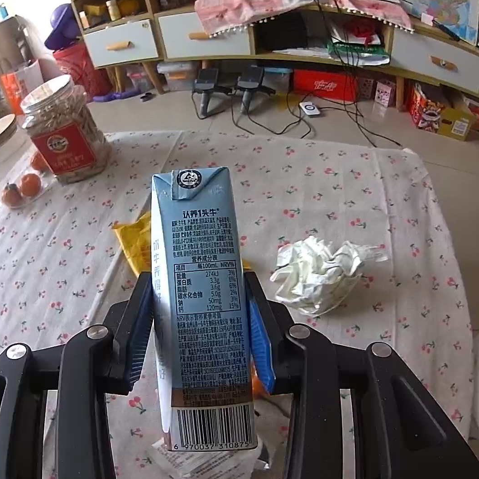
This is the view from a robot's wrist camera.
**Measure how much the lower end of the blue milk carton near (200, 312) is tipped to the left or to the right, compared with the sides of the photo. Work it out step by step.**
Ends: lower (208, 453); upper (192, 168)
Result: To the right by 3°.

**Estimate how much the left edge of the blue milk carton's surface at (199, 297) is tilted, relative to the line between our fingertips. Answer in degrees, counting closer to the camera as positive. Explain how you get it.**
Normal (right, down, forward): (0.11, -0.34, -0.93)
Line between the fingertips: (0.99, -0.01, 0.15)
Result: -1

